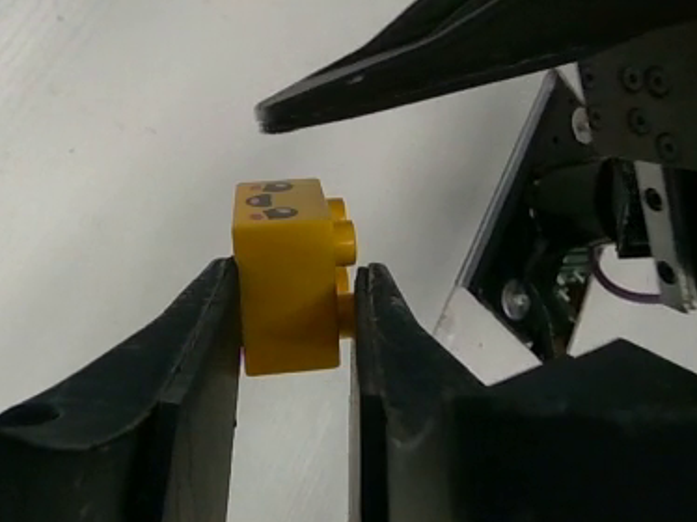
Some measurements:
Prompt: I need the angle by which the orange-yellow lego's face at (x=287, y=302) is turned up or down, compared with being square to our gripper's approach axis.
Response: 36° up.

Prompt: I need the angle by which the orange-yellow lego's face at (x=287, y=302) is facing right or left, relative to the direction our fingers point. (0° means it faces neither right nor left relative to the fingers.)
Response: 1° right.

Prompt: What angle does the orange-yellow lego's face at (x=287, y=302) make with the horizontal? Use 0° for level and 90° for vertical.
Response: 41°.

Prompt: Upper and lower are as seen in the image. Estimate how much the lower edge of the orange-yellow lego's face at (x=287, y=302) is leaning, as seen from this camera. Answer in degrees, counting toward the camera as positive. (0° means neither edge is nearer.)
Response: -22

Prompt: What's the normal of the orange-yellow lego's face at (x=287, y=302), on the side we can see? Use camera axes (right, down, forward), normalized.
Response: [0.06, 0.33, -0.94]

